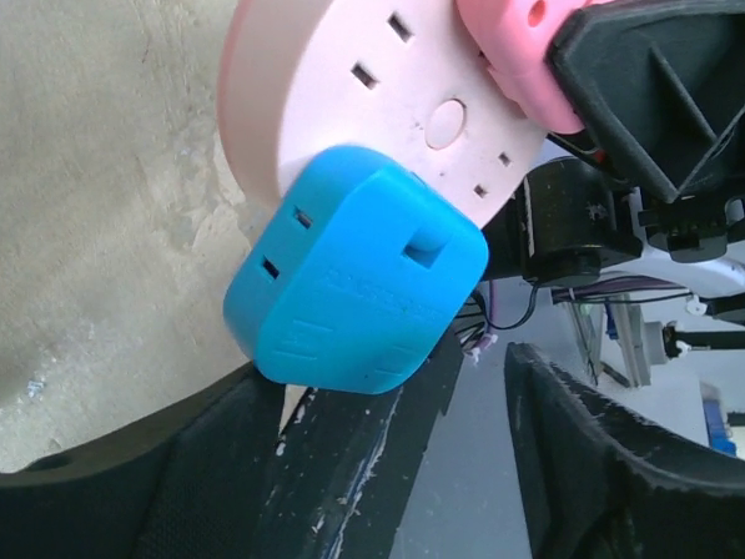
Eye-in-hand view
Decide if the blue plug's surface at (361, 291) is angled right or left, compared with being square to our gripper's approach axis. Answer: right
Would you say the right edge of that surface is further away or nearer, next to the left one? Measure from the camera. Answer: further away
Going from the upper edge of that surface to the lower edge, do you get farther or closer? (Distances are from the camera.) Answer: farther
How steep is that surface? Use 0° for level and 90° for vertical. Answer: 40°
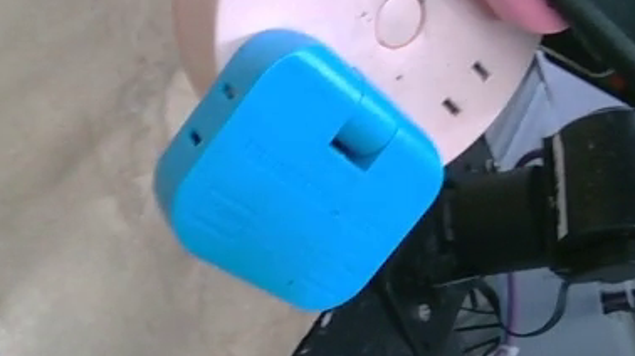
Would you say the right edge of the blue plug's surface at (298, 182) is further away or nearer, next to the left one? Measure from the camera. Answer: further away
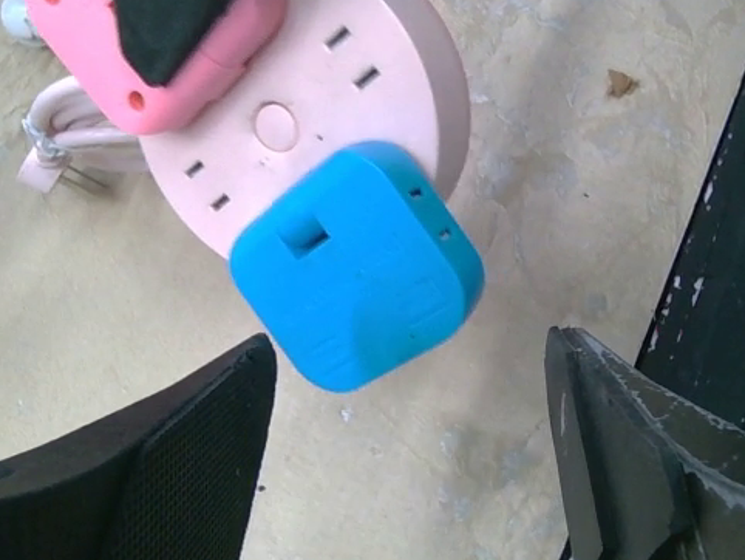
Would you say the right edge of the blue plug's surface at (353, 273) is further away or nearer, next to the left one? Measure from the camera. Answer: nearer
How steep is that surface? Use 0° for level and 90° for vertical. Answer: 46°
